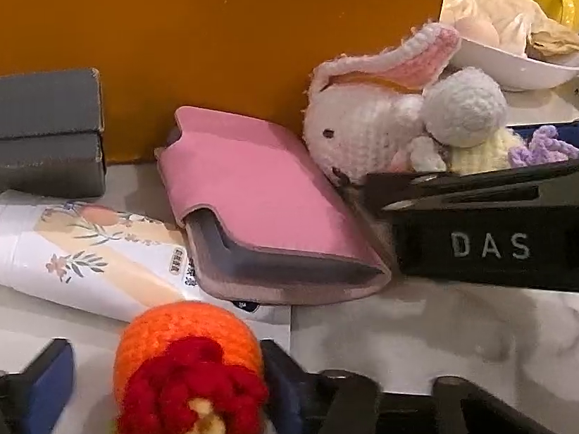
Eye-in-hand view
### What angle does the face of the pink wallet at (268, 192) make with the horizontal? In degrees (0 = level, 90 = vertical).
13°.

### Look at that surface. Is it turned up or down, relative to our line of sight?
Up.

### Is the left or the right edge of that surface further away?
The right edge.

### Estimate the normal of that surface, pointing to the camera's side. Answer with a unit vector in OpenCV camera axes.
[0.34, -0.79, -0.51]

